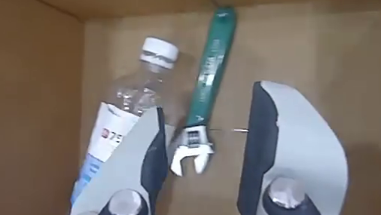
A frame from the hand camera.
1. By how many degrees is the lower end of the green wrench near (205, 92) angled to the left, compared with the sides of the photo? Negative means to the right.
14
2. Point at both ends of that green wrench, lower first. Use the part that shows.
(185, 176) and (226, 6)
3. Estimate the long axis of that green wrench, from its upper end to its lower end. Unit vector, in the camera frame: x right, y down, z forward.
[-0.24, 0.97, 0.04]
